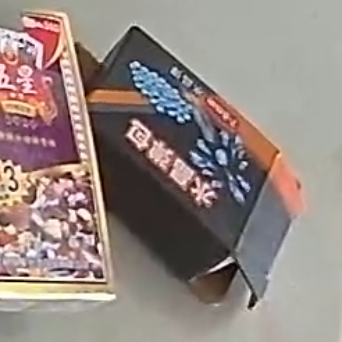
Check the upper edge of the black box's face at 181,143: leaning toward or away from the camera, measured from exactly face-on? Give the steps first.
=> Normal (right, down, forward): x=0.54, y=-0.43, z=-0.73
Result: away
